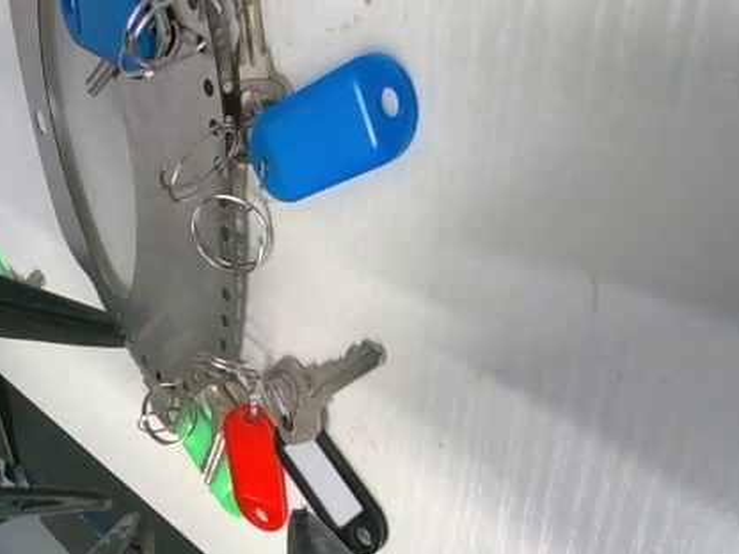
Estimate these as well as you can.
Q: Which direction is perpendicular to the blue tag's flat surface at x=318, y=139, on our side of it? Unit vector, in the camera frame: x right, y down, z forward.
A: [-0.60, 0.32, -0.73]
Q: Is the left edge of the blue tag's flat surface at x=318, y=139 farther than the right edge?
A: yes
